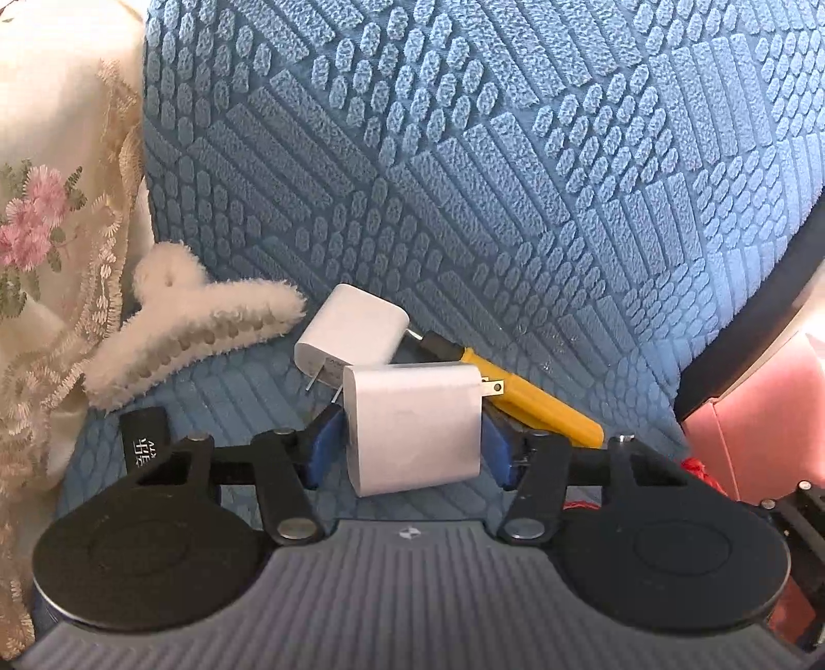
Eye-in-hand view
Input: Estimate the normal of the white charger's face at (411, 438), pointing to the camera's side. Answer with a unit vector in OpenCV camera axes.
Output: x=0.21, y=0.02, z=-0.98
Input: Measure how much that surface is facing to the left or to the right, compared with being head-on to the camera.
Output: 13° right
